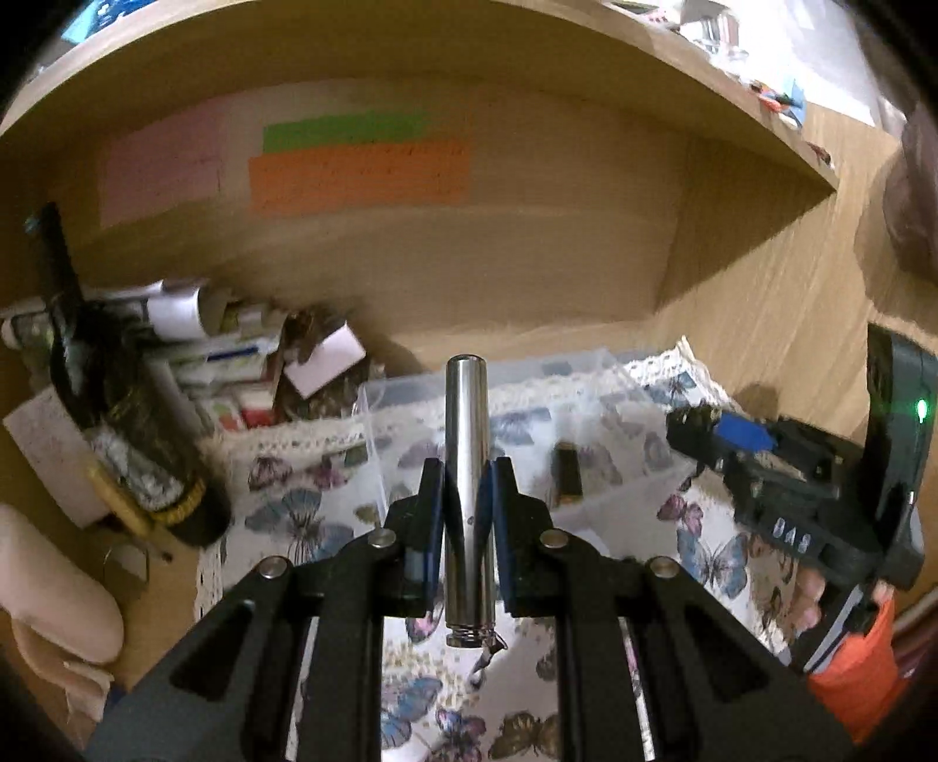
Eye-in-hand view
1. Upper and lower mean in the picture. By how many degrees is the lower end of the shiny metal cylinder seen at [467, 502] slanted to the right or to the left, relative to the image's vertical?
0 degrees.
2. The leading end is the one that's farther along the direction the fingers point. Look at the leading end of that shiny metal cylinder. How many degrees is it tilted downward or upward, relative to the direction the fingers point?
Upward by 49 degrees.
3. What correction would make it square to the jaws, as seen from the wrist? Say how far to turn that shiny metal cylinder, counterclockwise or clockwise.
0 degrees.
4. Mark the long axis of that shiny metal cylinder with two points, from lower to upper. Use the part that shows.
[467, 647] and [466, 355]
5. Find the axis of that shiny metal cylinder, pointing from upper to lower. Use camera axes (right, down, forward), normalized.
x=0.00, y=0.90, z=-0.43
